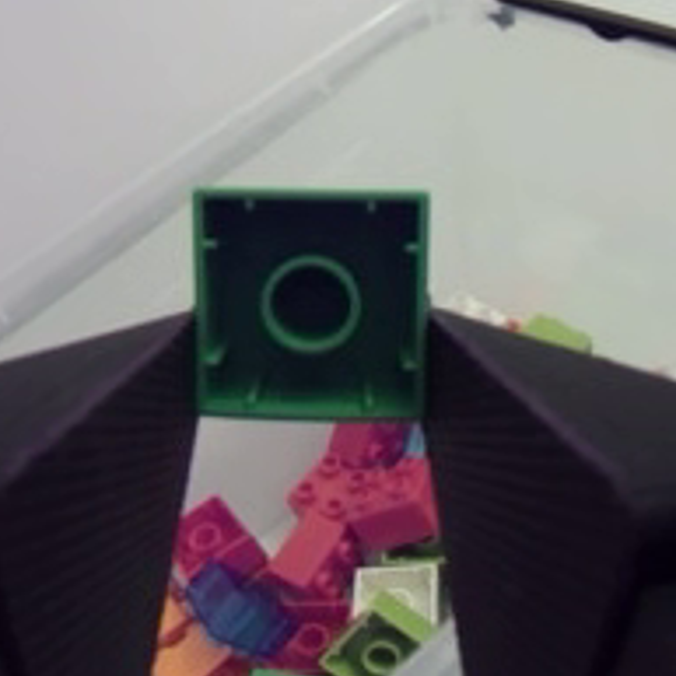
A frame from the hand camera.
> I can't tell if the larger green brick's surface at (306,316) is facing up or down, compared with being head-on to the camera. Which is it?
Down.
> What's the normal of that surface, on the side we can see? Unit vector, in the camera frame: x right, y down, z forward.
(0.01, 0.18, -0.98)
